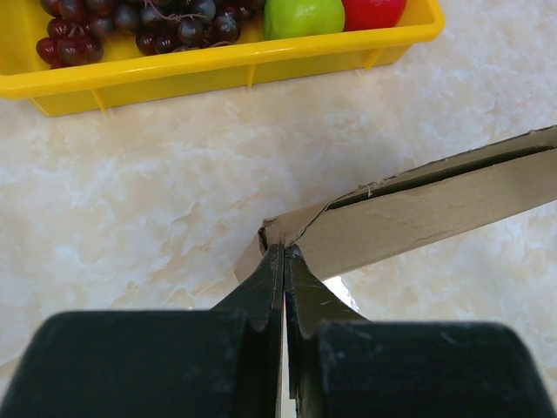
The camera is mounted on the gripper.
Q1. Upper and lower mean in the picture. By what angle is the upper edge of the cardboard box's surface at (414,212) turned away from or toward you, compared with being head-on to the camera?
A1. Away by 6°.

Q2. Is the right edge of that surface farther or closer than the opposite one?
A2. Farther.

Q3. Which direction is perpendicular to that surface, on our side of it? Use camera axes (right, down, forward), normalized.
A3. x=0.22, y=-0.09, z=-0.97

